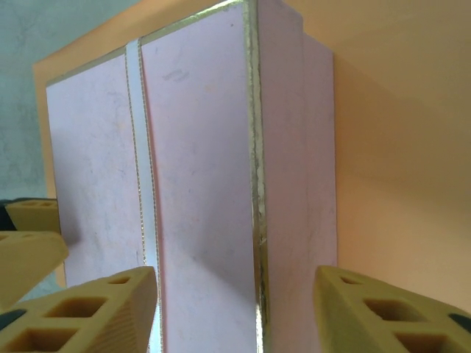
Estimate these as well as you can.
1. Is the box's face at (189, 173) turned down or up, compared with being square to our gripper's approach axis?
Up
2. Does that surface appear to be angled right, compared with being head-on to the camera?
No
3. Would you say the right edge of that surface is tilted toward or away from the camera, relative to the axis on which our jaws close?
Toward
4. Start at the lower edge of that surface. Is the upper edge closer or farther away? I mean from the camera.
Closer
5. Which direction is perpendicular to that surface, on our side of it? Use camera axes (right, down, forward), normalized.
[-0.60, 0.11, -0.79]
